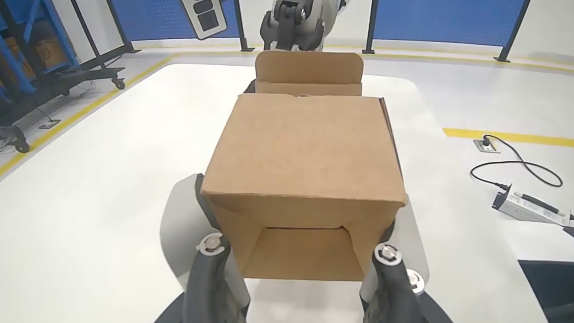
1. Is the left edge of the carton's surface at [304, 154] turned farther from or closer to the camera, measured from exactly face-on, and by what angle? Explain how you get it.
Normal (right, down, forward): (-0.07, -0.72, -0.69)
Result: farther by 2°
